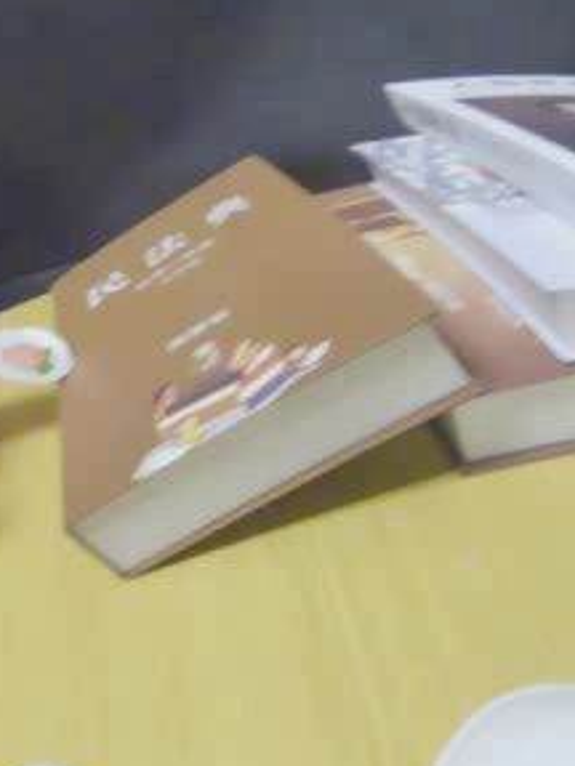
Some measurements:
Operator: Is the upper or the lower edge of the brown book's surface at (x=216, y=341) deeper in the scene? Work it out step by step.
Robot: Normal (right, down, forward): [-0.54, -0.67, -0.51]
Result: upper
